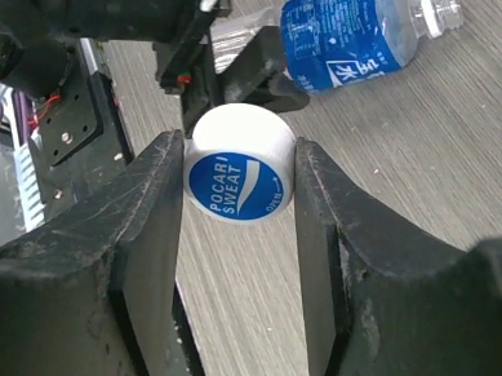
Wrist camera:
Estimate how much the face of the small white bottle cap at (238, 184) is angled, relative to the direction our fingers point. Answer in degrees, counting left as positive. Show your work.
Normal (right, down, forward): x=-0.12, y=0.52, z=-0.84
Fingers: x=0.00, y=-0.87, z=0.48
Result: 8
